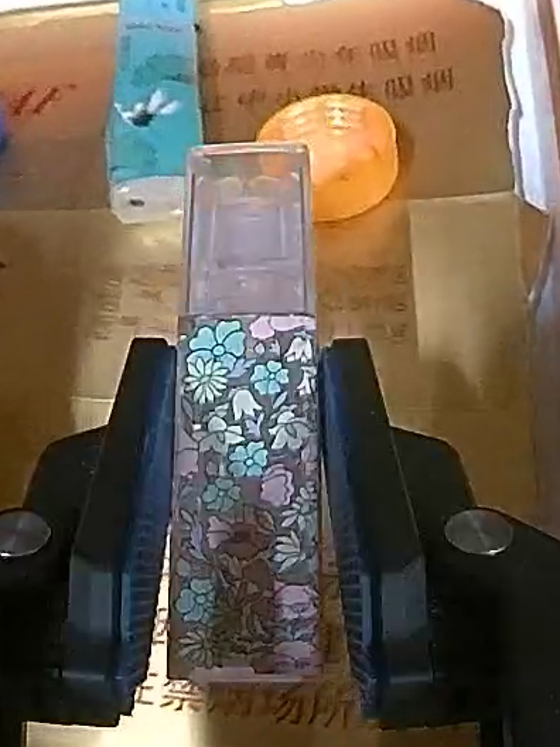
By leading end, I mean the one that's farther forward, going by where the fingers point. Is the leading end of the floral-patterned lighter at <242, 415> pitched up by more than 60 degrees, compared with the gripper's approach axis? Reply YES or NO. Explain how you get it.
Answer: Ends: upper <239, 146>; lower <245, 682>
Axis, lower to upper (right, down, forward): x=-0.03, y=-0.94, z=0.35
Fingers: x=-0.03, y=-0.50, z=0.86
Result: NO
